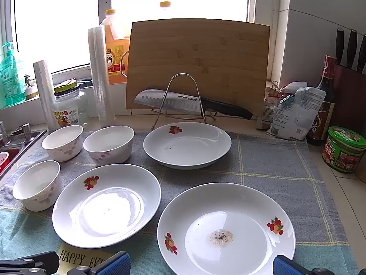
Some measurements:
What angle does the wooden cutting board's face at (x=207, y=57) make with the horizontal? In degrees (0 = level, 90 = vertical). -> 71 deg.
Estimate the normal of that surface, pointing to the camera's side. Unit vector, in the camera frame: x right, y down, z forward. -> (-0.15, 0.15, -0.98)
